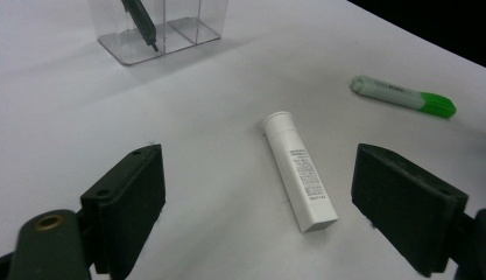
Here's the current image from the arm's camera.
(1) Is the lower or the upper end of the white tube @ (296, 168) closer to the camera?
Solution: lower
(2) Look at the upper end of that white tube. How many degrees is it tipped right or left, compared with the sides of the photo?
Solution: left by 22°
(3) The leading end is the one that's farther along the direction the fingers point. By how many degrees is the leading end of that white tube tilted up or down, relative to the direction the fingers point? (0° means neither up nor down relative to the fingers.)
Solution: up by 39°
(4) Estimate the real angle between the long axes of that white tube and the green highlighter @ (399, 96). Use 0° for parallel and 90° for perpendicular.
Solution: 68°
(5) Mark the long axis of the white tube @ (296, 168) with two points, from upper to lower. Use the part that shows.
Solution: (274, 113) and (321, 229)
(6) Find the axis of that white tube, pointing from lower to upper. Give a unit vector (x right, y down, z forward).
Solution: x=-0.24, y=-0.81, z=0.54
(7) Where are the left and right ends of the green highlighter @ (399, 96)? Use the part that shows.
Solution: (351, 83) and (456, 111)
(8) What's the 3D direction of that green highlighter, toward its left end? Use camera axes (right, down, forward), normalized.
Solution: x=-0.97, y=-0.23, z=-0.07
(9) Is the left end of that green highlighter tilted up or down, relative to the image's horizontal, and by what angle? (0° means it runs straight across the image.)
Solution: up by 15°
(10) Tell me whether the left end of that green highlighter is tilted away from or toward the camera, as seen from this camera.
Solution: toward
